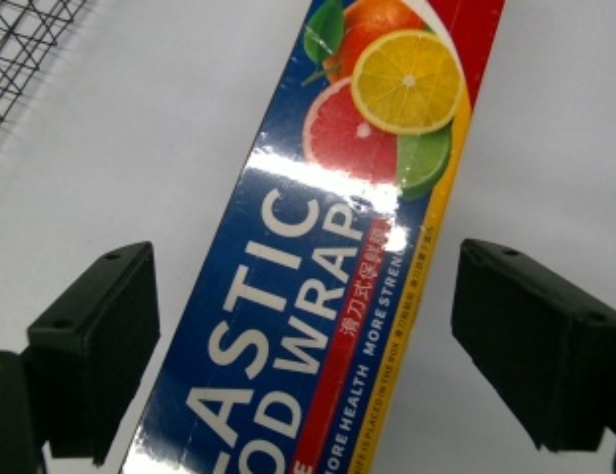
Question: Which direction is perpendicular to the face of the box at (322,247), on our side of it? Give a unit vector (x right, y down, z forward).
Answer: x=0.00, y=-0.27, z=-0.96

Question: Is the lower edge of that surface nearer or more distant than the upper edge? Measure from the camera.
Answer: Nearer.

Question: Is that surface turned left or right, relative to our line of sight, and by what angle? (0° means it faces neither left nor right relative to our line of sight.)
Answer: 2° right.

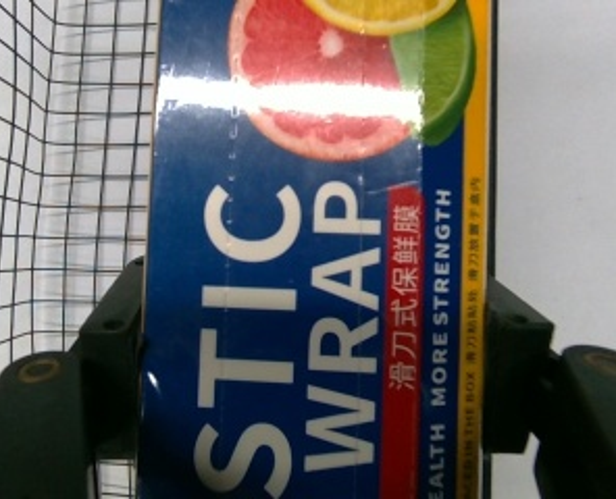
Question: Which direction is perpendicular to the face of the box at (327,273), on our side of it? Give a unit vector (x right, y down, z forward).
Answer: x=0.11, y=0.00, z=-0.99

